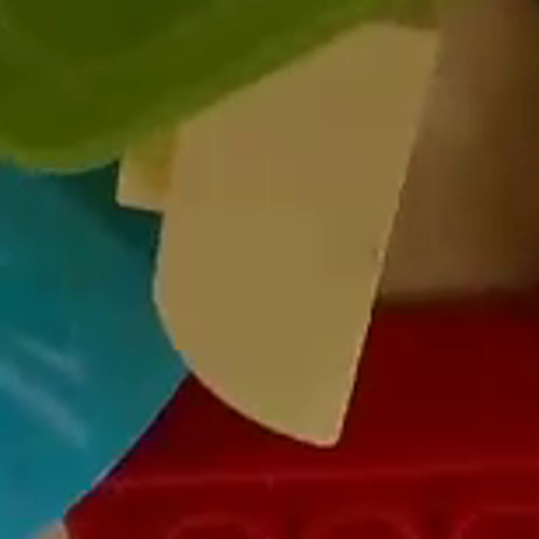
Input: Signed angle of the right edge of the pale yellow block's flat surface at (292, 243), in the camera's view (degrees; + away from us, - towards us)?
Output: -3
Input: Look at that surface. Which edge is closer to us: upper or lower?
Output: The upper edge
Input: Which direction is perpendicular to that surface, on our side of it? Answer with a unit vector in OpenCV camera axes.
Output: x=-0.06, y=0.57, z=-0.82
